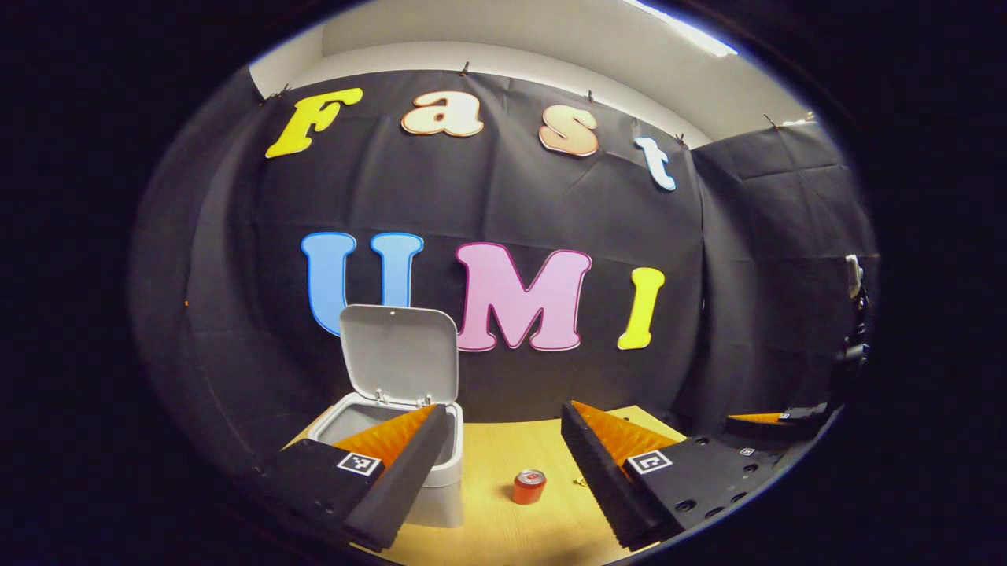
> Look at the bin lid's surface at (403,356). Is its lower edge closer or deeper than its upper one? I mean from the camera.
deeper
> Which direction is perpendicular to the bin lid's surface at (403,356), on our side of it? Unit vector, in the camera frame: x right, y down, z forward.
x=0.16, y=0.13, z=-0.98
